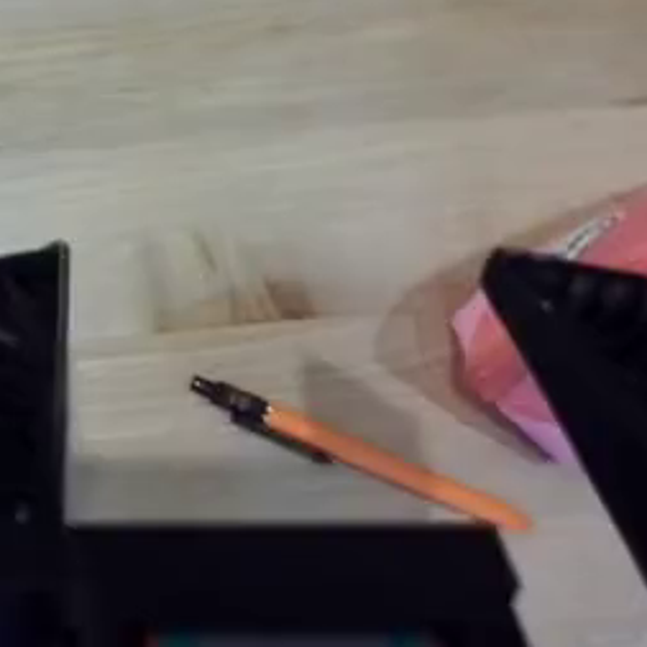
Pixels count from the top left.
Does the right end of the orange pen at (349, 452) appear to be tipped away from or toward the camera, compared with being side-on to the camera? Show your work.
Ends: right (530, 525); left (189, 387)
Axis, left to right (right, down, forward): (0.92, 0.35, 0.19)
Result: away
